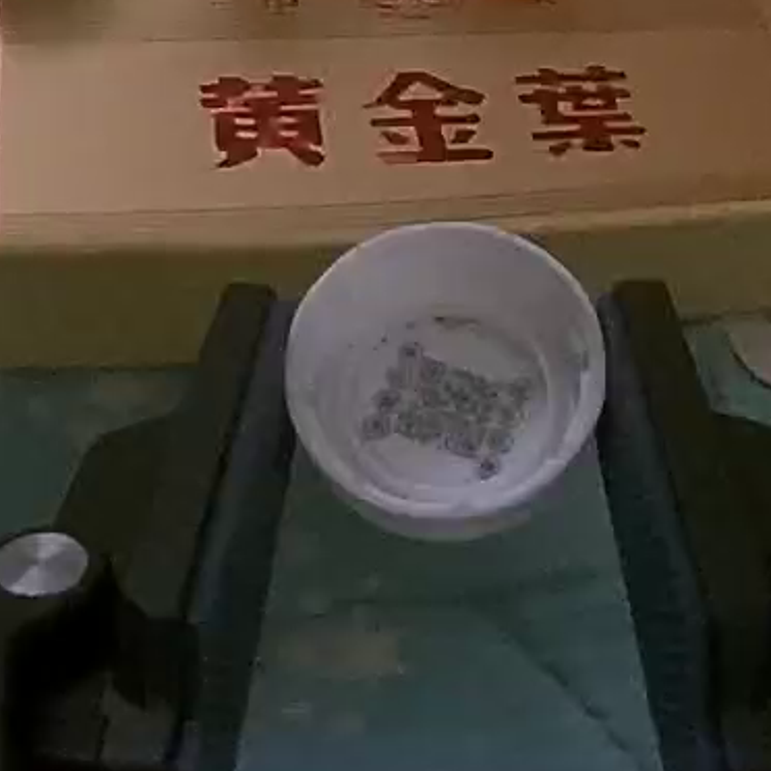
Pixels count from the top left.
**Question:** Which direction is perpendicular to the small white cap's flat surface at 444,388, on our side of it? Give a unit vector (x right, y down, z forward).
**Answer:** [-0.02, -0.19, -0.98]

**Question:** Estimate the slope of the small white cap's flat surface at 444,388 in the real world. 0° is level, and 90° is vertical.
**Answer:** 20 degrees

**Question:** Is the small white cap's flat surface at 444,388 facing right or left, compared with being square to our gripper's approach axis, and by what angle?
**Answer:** Right by 1 degree

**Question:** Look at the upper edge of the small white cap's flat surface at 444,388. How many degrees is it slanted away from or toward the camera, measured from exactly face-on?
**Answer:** Away by 11 degrees

